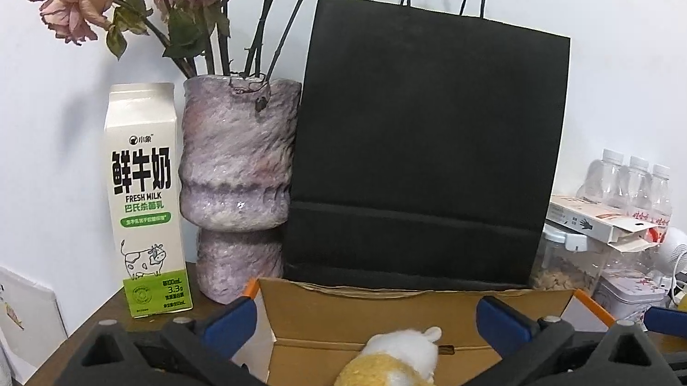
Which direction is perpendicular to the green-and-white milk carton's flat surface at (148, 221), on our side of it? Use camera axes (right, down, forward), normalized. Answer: (0.53, 0.24, -0.82)
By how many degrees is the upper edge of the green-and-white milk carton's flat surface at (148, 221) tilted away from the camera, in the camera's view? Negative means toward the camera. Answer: -18
